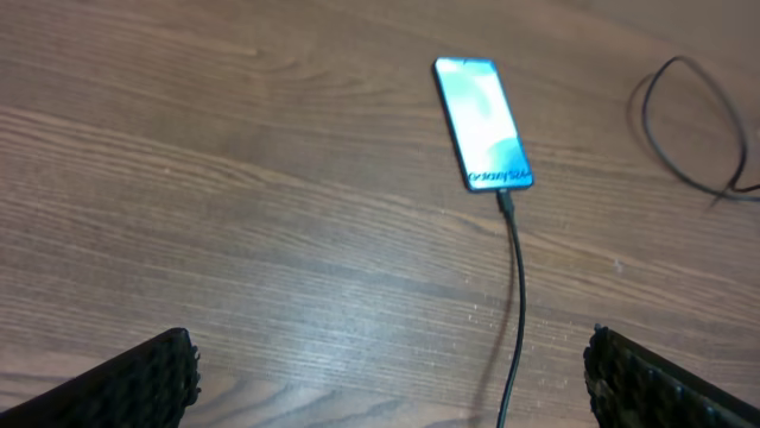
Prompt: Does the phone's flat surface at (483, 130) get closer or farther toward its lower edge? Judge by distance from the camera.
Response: closer

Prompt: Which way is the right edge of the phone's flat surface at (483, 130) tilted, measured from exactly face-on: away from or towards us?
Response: away

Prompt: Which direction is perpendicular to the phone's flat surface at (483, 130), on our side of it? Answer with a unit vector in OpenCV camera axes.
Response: [0.24, -0.36, -0.90]

